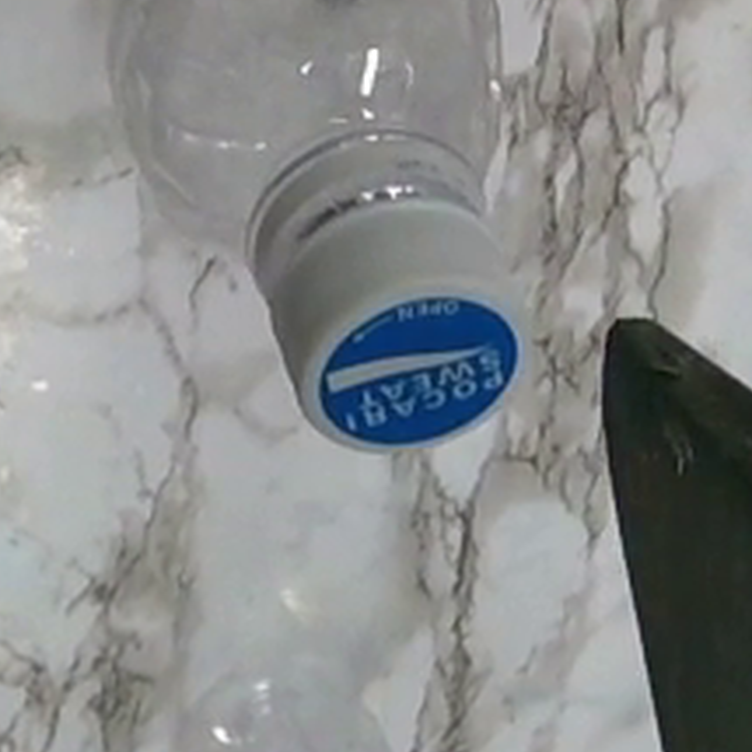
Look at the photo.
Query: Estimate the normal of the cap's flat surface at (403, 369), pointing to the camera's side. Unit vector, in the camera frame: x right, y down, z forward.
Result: (0.25, 0.68, -0.69)
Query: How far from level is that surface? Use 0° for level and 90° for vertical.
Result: 26 deg
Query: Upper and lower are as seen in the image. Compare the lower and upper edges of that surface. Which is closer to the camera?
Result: upper
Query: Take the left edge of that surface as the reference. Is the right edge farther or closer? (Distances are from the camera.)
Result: farther
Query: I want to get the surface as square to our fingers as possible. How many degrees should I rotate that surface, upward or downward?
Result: turn it 13 deg down
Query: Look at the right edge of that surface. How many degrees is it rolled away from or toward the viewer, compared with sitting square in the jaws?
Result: 13 deg away
